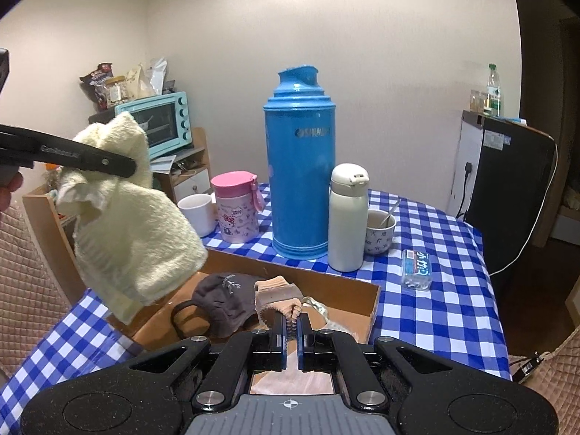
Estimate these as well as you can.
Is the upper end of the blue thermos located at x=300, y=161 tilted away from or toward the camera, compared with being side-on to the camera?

toward

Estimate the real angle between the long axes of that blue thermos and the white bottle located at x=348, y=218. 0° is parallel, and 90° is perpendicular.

3 degrees

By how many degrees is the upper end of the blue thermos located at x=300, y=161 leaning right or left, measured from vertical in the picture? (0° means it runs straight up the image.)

0 degrees

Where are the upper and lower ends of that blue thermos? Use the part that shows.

x=301, y=65 and x=299, y=260

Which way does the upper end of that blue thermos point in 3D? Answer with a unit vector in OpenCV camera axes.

x=-0.01, y=-0.91, z=-0.42

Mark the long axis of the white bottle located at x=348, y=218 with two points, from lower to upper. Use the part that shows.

x=344, y=272 and x=351, y=163

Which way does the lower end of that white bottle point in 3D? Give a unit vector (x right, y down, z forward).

x=0.04, y=0.89, z=0.45

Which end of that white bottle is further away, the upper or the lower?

lower

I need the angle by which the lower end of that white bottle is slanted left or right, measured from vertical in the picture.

left by 4 degrees

